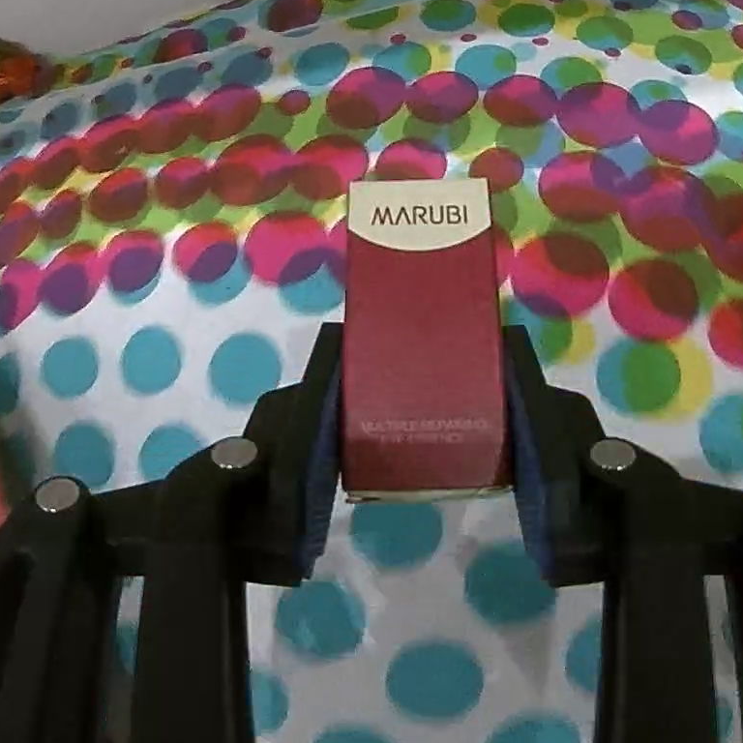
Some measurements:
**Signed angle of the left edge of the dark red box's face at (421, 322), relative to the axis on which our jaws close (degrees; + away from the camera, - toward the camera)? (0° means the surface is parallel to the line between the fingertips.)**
3

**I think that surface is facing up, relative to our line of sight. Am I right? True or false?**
true

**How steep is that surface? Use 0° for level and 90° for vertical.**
7 degrees

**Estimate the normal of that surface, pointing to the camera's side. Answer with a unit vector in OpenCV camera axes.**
x=-0.12, y=-0.22, z=-0.97

